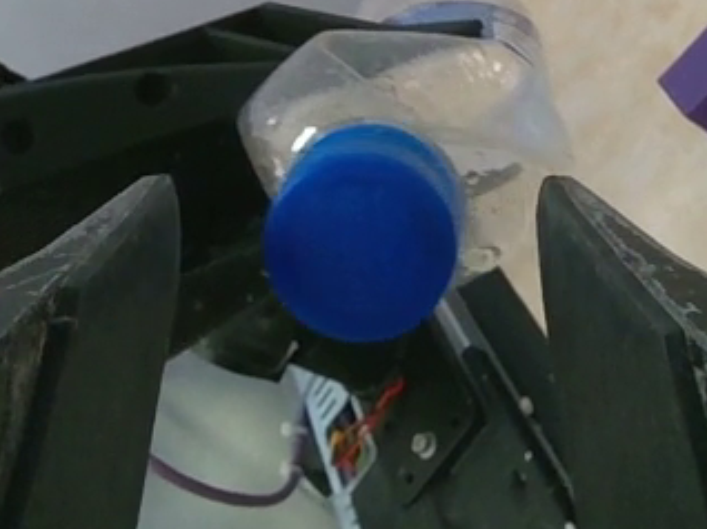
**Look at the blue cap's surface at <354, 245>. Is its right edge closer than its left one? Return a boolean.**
True

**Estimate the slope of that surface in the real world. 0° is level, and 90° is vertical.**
59 deg

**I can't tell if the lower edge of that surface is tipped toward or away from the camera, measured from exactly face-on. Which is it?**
Away from the camera

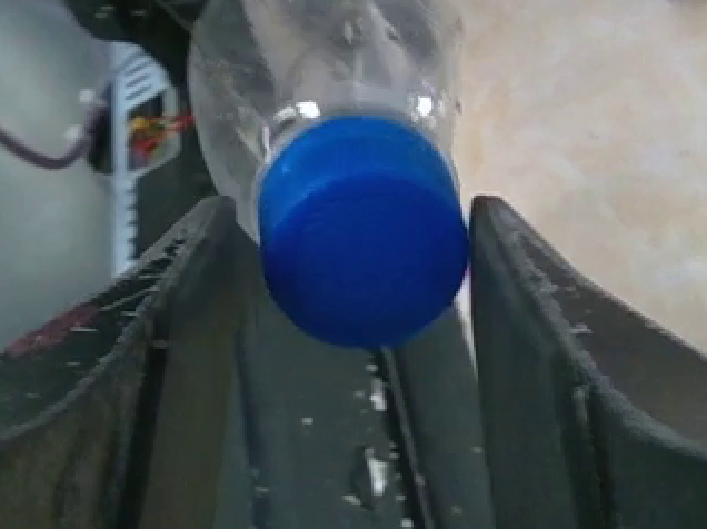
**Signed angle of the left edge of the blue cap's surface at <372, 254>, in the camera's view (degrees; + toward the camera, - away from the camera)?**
7

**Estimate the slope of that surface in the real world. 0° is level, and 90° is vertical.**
63 deg

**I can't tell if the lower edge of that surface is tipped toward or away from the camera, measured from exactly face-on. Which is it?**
Away from the camera

